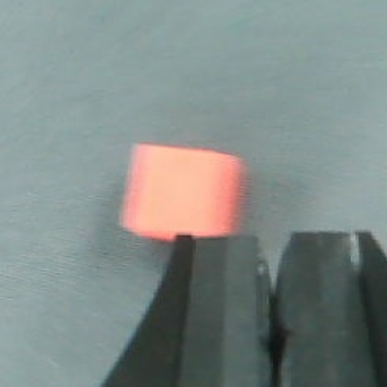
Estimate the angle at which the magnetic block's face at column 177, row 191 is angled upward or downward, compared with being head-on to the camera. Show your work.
Normal (right, down, forward): x=-0.10, y=-0.21, z=-0.97
Result: upward by 12°

